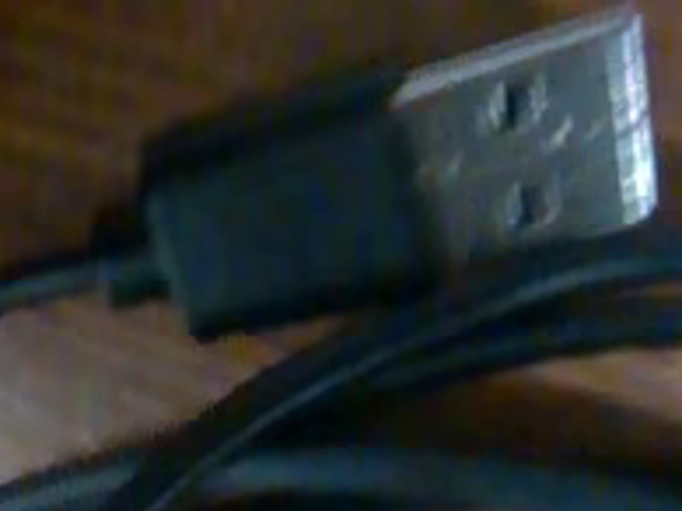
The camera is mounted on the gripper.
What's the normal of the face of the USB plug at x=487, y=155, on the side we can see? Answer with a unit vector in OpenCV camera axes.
(0.00, 0.11, -0.99)
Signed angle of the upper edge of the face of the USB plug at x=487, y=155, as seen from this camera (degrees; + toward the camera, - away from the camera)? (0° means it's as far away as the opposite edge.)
3
